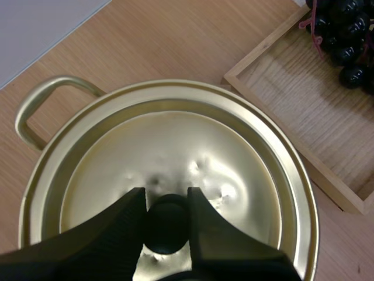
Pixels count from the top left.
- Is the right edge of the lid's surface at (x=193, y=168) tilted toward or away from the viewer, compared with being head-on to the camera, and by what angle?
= 0°
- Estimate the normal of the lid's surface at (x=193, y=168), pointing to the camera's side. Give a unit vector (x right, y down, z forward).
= [-0.03, -0.16, -0.99]
